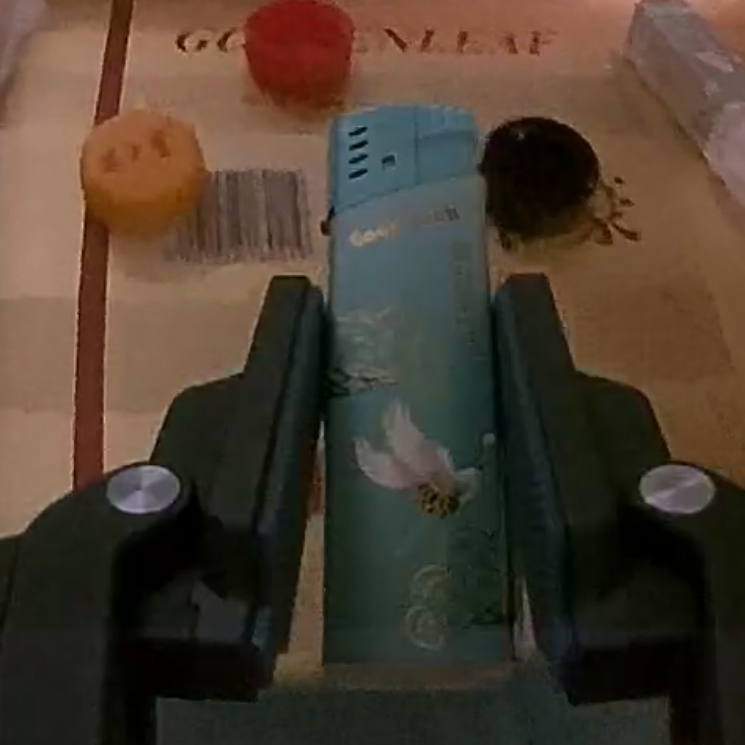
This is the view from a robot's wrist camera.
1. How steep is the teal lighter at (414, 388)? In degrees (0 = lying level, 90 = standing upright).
10 degrees
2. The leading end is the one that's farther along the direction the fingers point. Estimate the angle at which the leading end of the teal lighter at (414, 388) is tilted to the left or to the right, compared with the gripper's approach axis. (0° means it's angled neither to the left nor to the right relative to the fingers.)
to the left by 2 degrees
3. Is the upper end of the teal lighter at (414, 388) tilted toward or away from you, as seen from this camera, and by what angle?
away from me by 21 degrees
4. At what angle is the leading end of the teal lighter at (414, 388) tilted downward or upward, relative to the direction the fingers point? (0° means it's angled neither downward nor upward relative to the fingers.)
upward by 36 degrees
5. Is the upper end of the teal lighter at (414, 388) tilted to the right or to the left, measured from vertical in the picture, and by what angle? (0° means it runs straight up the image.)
to the left by 2 degrees
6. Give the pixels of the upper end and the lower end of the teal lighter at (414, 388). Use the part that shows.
(405, 105) and (423, 667)
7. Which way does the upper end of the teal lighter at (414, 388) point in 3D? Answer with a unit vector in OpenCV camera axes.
(-0.01, -0.94, 0.34)
